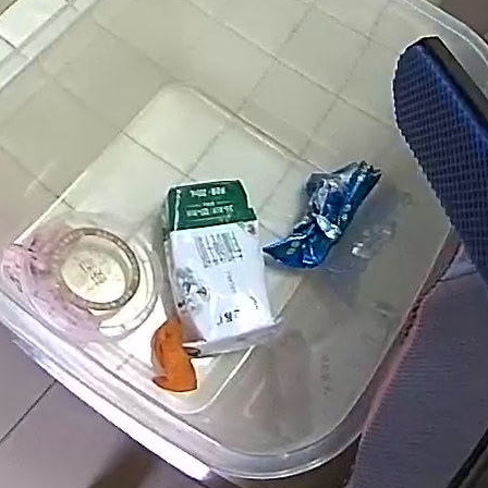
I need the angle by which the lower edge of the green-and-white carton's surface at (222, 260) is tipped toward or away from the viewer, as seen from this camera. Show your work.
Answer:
Normal (right, down, forward): (0.29, -0.27, -0.92)
Result: toward by 14°
